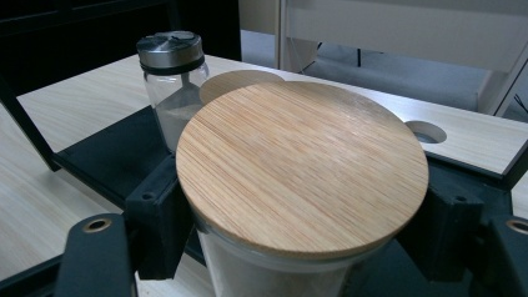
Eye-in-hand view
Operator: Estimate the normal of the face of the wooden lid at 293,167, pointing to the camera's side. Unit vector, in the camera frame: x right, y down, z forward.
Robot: (-0.02, -0.70, -0.71)
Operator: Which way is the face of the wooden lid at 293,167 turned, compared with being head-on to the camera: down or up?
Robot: Up.
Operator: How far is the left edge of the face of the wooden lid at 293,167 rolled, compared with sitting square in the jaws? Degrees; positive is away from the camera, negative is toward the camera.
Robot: 2
